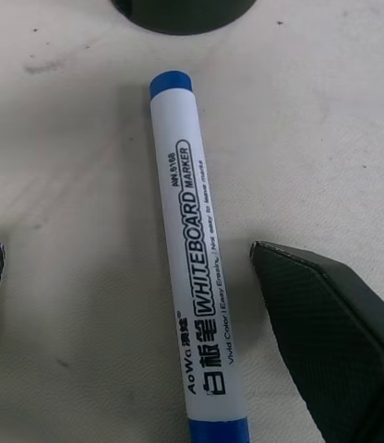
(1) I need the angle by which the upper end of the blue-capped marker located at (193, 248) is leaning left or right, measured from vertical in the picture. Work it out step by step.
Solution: Ends: upper (166, 71); lower (221, 442)
Result: 8 deg left
